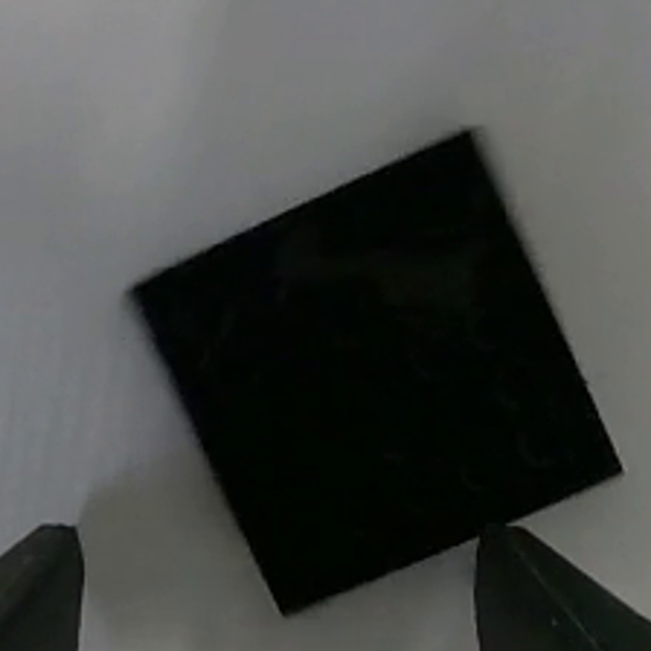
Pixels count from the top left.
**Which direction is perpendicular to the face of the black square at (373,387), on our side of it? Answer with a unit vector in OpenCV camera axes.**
[-0.04, 0.13, -0.99]

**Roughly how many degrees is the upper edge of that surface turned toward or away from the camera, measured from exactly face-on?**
11° toward the camera

